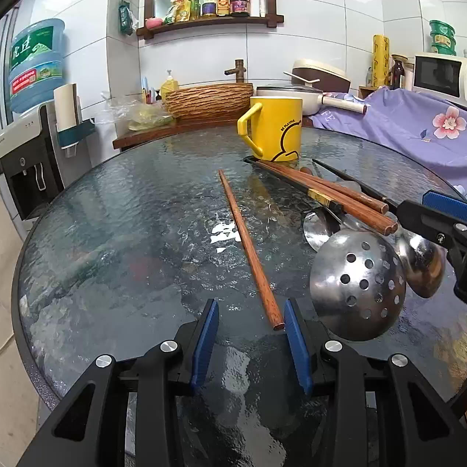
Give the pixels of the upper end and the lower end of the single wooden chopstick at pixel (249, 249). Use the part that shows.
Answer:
(220, 169) and (279, 330)
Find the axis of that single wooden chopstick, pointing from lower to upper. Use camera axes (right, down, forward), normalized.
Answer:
x=-0.18, y=-0.58, z=0.80
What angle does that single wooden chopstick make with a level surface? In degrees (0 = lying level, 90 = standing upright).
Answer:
0°
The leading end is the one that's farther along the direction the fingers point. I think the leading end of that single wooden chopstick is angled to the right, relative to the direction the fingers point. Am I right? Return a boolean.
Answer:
False
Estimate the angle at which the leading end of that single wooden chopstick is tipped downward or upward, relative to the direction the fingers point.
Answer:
Up by 24°
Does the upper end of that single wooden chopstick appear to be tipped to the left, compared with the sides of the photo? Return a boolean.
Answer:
True
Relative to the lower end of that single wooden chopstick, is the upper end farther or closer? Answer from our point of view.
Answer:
Farther
